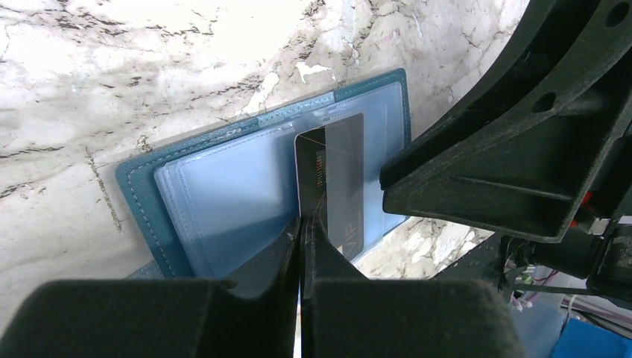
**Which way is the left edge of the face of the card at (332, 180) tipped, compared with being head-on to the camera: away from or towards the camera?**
towards

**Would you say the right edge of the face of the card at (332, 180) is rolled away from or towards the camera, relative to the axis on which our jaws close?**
away

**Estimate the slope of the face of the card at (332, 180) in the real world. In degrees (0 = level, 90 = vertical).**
6°

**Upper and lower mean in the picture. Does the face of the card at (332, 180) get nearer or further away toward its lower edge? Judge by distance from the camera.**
further away

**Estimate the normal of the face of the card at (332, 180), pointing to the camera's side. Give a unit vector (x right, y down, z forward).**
[0.69, 0.19, -0.70]

